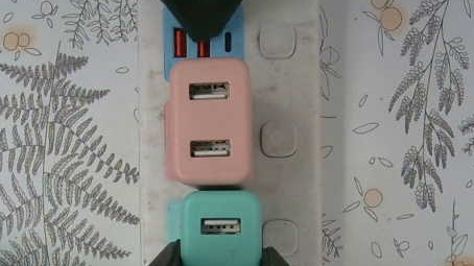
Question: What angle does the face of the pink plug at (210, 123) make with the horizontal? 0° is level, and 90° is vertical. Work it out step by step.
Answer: Normal (right, down, forward): [0.01, -0.16, -0.99]
Up: [0.02, -0.16, -0.99]
Result: 1°

